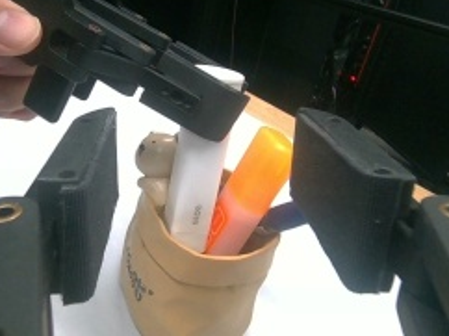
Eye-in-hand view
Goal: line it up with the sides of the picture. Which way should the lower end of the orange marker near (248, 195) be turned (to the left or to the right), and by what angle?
Turn it to the right by 29 degrees.
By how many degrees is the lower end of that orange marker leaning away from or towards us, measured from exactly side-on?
Away from us by 23 degrees.
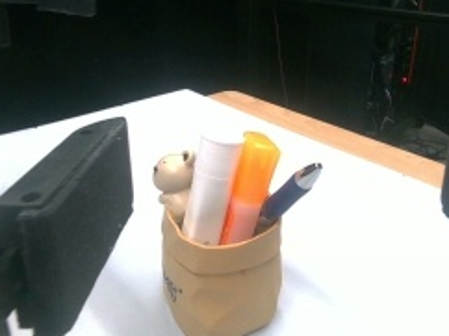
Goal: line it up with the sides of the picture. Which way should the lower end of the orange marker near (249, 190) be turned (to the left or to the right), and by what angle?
Turn it to the right by 16 degrees.
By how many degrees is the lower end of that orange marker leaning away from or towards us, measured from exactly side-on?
Away from us by 23 degrees.
